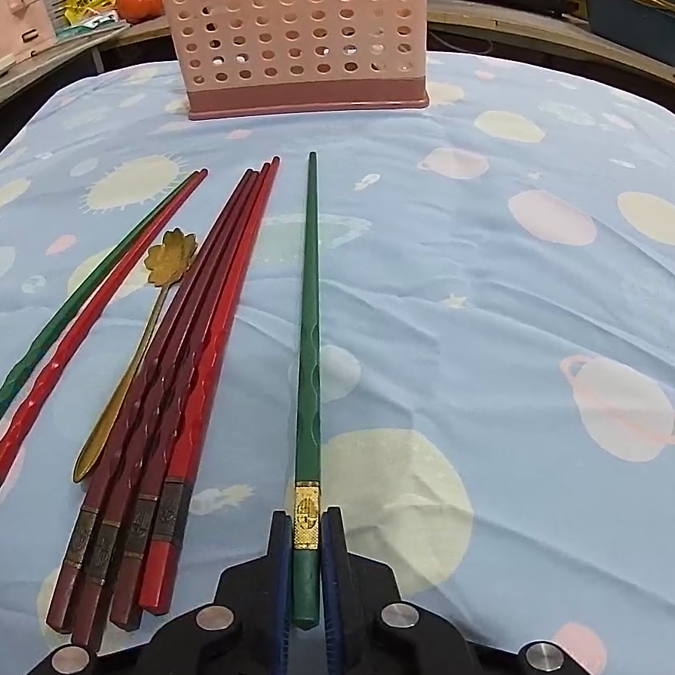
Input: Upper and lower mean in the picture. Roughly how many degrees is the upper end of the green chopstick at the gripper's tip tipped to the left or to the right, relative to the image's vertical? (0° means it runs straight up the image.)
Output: Right by 1°.
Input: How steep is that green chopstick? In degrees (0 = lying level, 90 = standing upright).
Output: 2°.
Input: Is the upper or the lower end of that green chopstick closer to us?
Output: Lower.
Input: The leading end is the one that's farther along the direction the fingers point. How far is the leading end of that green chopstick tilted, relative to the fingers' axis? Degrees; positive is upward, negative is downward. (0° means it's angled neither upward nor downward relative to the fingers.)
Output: 40
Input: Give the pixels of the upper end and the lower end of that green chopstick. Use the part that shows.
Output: (x=312, y=152) and (x=305, y=629)
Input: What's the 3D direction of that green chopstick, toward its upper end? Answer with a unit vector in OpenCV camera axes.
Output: (-0.03, -0.72, 0.69)
